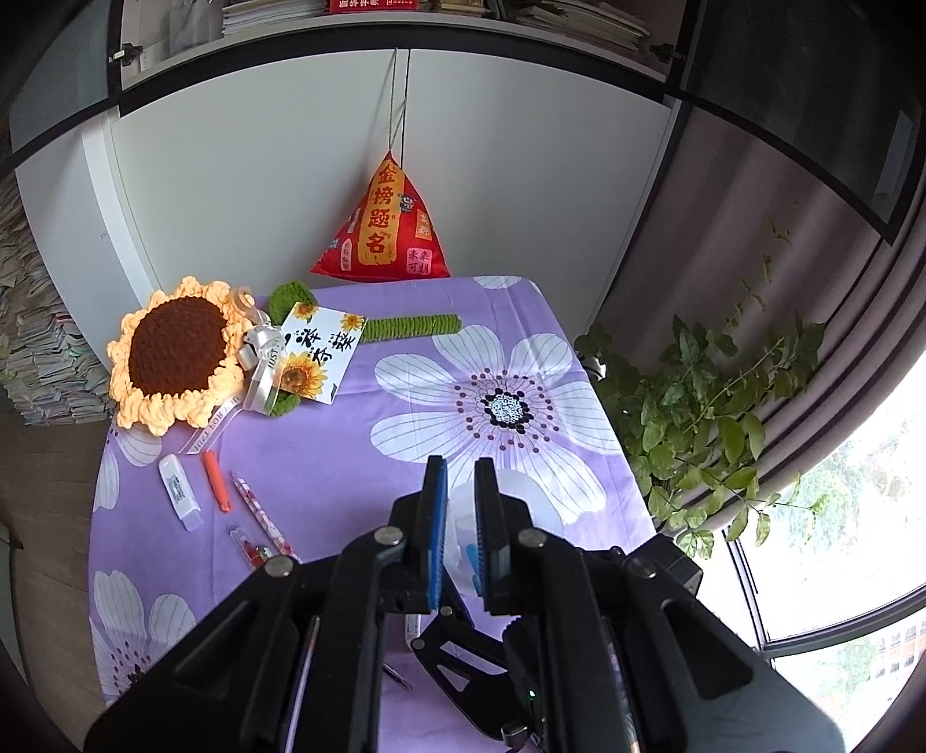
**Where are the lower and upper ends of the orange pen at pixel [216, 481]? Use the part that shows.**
[227, 512] and [206, 450]

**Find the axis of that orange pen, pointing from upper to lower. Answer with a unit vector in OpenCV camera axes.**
(0.60, 0.68, -0.41)

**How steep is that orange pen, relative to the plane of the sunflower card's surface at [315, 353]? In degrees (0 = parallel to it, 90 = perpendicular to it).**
6 deg

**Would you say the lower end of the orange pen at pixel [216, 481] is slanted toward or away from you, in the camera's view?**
toward

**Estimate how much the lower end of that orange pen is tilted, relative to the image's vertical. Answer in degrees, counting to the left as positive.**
-19

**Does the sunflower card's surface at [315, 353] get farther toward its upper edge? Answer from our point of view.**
yes

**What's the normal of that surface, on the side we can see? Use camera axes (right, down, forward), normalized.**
(0.20, -0.53, -0.83)

